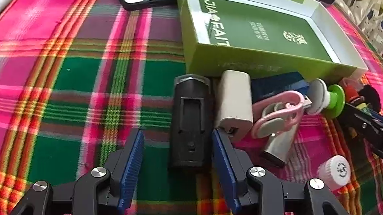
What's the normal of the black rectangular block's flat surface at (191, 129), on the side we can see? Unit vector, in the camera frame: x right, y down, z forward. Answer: (0.08, -0.46, -0.89)
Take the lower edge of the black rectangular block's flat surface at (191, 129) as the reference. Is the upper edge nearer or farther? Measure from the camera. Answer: Farther
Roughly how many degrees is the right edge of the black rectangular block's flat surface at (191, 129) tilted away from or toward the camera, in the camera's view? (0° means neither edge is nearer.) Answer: 5 degrees away from the camera
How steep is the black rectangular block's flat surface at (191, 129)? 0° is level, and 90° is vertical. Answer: 8 degrees
